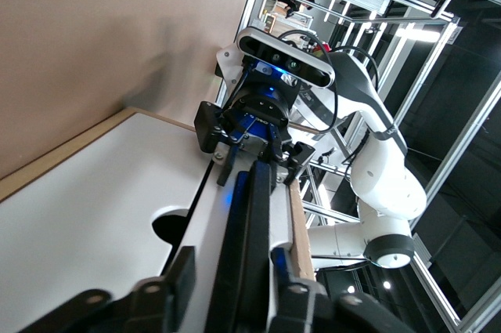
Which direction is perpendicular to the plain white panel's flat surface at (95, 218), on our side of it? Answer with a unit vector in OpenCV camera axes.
(0.31, -0.83, -0.46)
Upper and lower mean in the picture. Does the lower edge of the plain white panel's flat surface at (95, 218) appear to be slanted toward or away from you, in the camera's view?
toward
